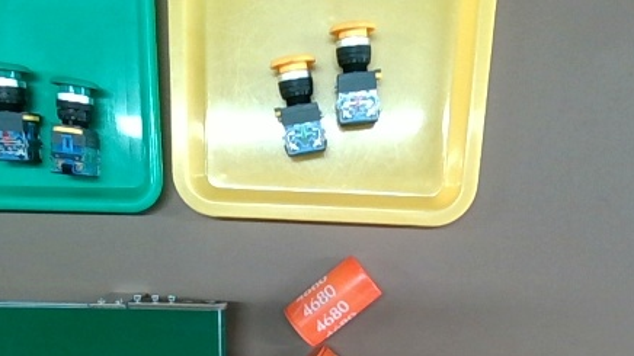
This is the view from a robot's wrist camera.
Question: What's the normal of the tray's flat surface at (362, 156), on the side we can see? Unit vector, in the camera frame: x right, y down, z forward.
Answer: (-0.01, -0.04, -1.00)

